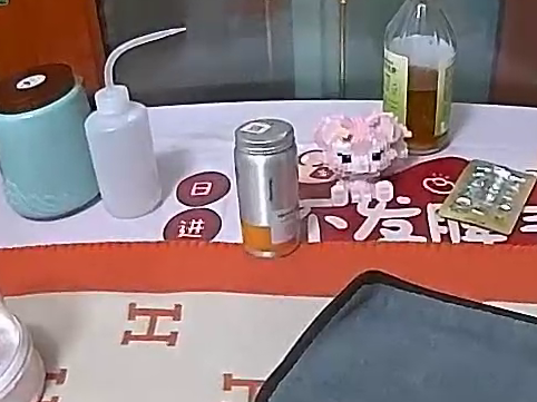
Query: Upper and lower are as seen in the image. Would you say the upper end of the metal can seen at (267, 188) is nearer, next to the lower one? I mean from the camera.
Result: Yes.
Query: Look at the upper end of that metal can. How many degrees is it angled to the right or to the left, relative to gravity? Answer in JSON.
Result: {"direction": "right", "degrees": 1}
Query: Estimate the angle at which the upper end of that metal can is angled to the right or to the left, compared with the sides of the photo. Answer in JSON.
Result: {"direction": "left", "degrees": 4}
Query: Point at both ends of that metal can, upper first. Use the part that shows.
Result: (262, 119) and (272, 257)
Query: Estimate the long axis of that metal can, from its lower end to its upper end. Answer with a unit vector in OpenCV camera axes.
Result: [-0.07, -0.90, -0.43]
